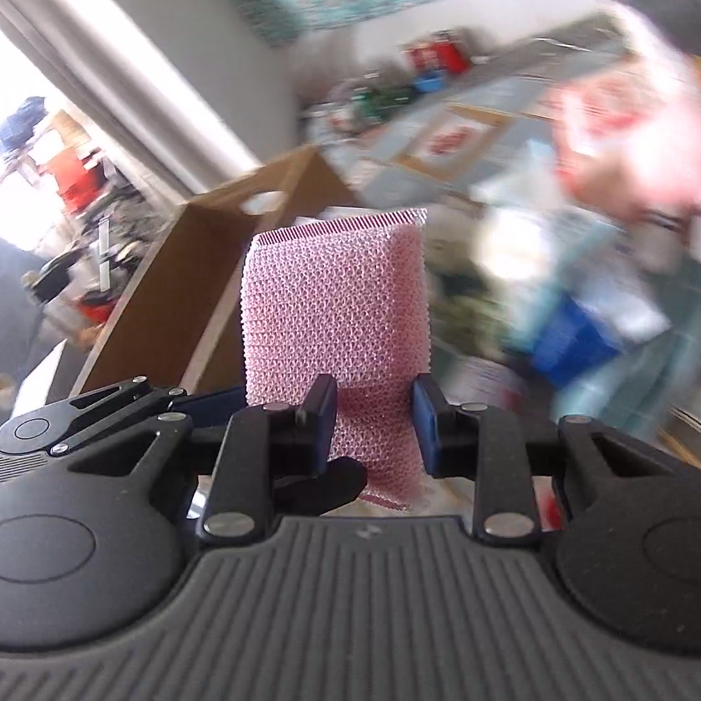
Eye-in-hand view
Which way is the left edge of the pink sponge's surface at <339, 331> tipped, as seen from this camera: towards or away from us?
Away.
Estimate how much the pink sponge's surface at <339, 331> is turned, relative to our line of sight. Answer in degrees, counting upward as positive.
-4
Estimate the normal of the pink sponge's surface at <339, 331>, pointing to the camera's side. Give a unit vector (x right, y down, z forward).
(-0.25, 0.10, -0.96)
